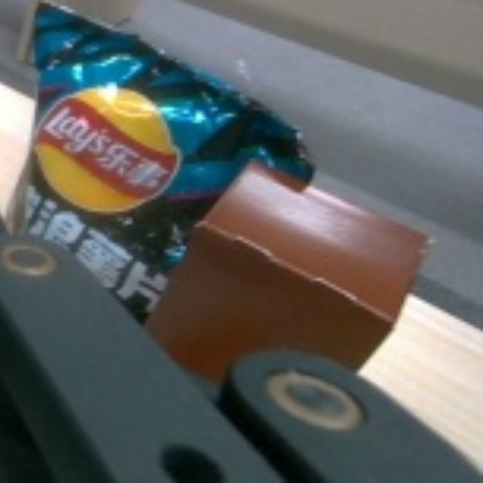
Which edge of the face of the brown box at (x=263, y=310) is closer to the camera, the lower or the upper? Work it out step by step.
Normal (right, down, forward): x=-0.25, y=0.56, z=-0.79
Result: upper
